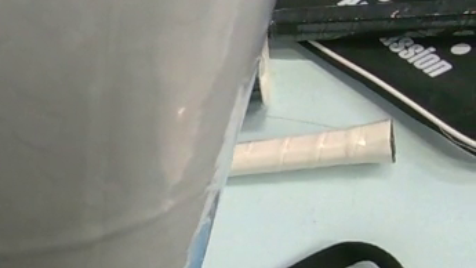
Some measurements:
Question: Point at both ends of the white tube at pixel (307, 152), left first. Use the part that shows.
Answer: (229, 161) and (394, 142)

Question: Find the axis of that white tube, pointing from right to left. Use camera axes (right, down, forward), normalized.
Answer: [-0.97, 0.12, 0.23]

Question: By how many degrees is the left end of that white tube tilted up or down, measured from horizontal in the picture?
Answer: 7 deg down

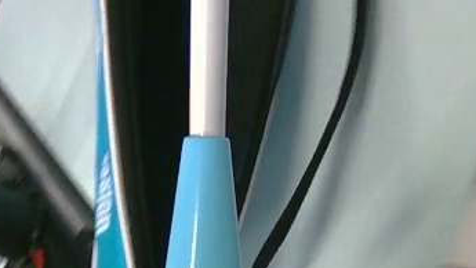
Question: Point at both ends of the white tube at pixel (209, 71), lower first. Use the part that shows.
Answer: (208, 135) and (210, 0)

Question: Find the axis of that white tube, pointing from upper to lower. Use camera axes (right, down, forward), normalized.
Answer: [-0.02, 0.99, -0.13]

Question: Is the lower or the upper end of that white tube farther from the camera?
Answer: upper

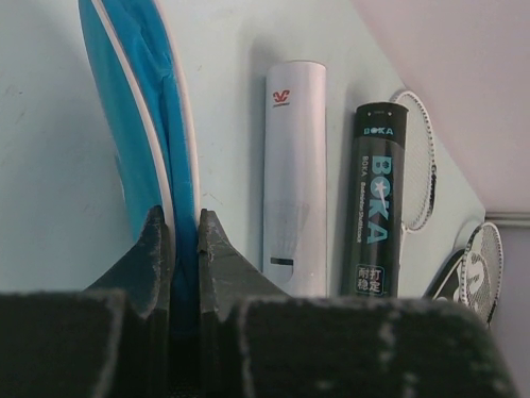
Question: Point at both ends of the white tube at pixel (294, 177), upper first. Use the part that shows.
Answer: (294, 61) and (294, 295)

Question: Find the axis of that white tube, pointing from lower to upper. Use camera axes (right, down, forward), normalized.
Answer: [0.01, -1.00, 0.01]

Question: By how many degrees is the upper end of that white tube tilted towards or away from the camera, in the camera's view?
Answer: 4 deg away

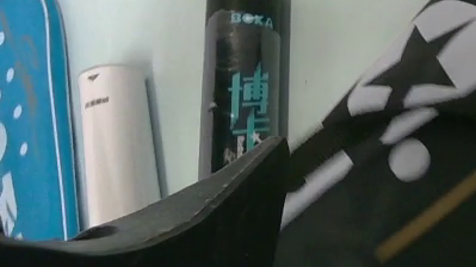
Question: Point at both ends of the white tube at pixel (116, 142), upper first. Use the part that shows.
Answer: (108, 65) and (124, 220)

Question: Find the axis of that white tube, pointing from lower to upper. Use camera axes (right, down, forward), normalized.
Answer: [-0.16, -0.97, 0.18]

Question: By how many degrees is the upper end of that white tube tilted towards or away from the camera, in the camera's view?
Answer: 11 deg away

